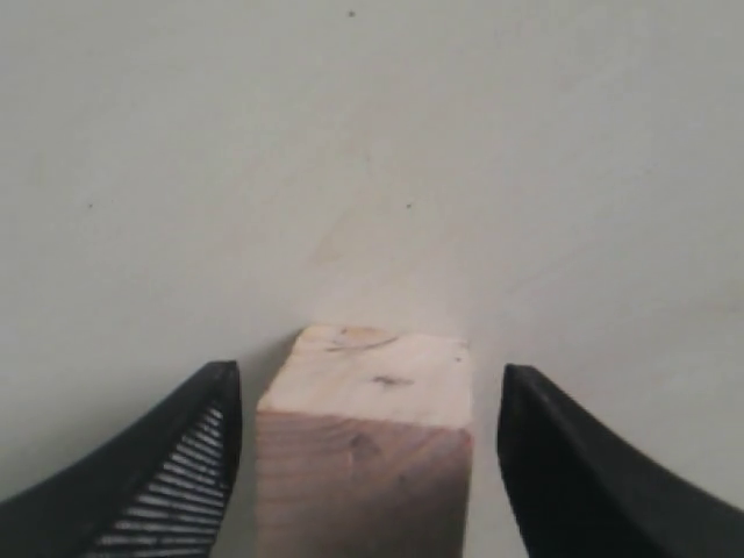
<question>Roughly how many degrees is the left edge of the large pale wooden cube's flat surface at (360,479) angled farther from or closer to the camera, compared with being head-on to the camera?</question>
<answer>farther by 9°</answer>
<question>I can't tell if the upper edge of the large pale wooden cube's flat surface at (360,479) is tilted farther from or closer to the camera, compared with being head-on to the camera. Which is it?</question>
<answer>closer</answer>
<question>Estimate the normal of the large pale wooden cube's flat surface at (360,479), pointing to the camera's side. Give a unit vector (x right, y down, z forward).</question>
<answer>(-0.12, 0.25, -0.96)</answer>
